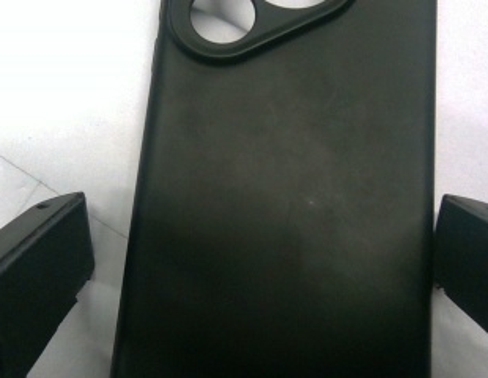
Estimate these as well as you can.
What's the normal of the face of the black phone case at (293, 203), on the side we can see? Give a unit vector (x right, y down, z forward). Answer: [0.03, -0.09, -1.00]
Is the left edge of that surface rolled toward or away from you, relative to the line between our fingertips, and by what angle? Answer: Away by 1°.
